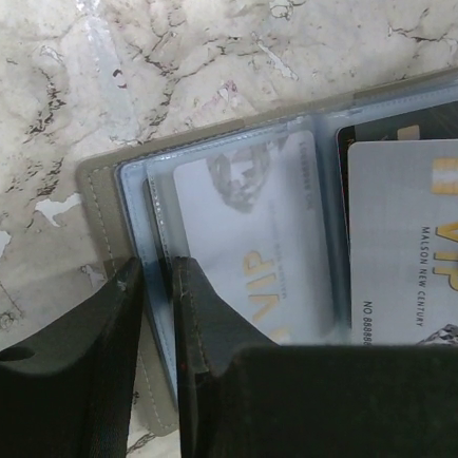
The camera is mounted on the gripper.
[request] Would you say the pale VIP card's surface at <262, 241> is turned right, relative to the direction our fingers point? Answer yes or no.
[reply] yes
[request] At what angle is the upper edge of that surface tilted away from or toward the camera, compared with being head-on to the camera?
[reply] 16 degrees toward
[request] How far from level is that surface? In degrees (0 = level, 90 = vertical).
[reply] 4 degrees
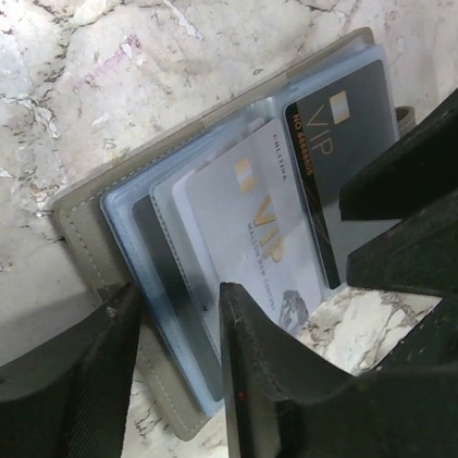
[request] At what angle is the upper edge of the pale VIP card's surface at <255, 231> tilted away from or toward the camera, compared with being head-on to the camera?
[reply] 10 degrees toward
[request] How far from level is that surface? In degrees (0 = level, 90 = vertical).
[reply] 5 degrees
